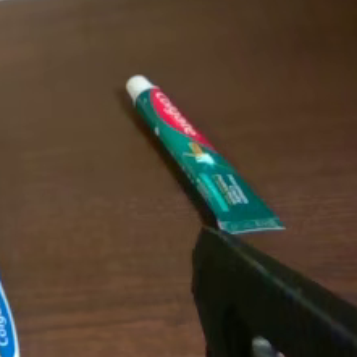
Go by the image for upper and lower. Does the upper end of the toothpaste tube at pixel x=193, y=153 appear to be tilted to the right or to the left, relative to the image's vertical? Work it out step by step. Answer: Ends: upper x=132, y=78; lower x=261, y=238
Result: to the left
